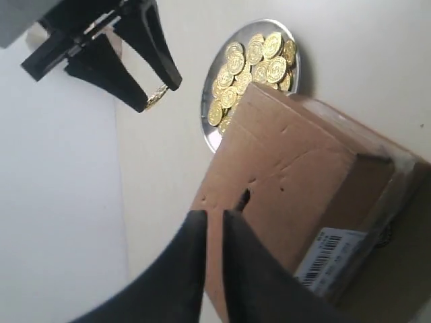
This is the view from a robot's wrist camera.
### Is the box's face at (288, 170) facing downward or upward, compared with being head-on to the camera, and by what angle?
Up by 6°

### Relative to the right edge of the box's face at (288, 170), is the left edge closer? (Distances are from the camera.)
No

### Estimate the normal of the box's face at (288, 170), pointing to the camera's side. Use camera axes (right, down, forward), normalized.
[-0.79, -0.10, -0.60]

